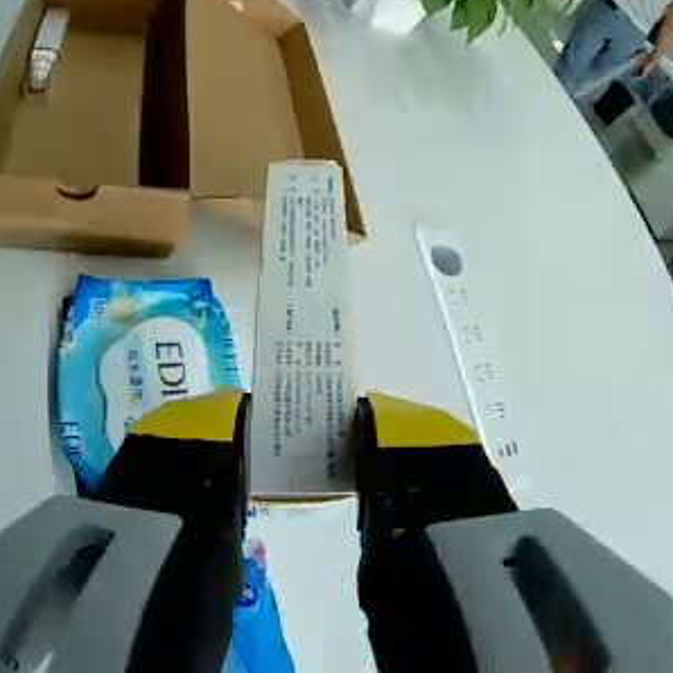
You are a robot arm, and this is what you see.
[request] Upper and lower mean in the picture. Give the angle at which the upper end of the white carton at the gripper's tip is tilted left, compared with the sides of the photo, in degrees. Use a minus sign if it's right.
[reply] -1
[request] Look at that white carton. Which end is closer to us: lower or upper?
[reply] The lower end
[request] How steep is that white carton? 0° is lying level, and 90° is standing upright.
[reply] 4°
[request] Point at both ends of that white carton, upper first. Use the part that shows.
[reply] (307, 161) and (303, 500)
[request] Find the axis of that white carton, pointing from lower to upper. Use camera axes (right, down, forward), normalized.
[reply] [-0.03, -0.90, 0.45]
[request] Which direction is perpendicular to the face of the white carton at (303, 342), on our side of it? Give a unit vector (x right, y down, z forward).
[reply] [0.11, -0.44, -0.89]
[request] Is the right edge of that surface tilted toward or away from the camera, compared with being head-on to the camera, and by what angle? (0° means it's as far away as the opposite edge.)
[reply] 4° away from the camera
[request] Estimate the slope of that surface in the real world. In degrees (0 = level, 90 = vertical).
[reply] 20°
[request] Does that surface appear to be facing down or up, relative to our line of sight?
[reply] Up
